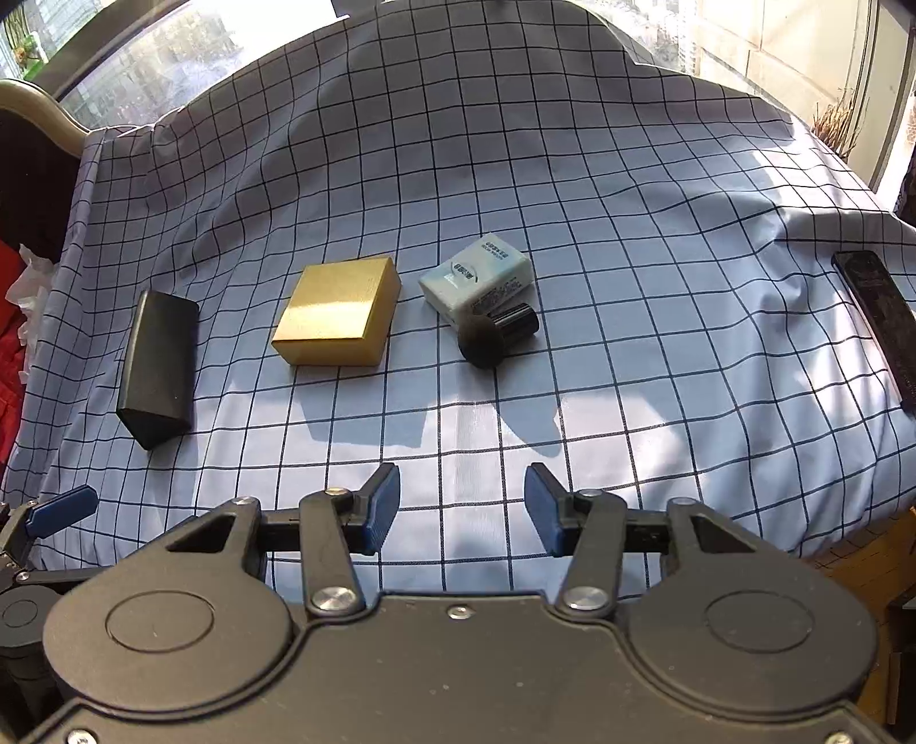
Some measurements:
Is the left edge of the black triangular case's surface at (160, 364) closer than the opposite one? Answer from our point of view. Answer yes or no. Yes.
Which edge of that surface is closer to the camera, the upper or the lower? Lower.
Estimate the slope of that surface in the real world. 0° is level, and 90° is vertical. 57°.
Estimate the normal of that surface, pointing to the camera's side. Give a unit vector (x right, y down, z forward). (0.65, -0.63, -0.42)
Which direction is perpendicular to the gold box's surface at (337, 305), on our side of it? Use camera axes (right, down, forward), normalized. (-0.19, -0.52, -0.83)
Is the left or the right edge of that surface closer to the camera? Right.
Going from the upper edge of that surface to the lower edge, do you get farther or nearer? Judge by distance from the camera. Nearer.
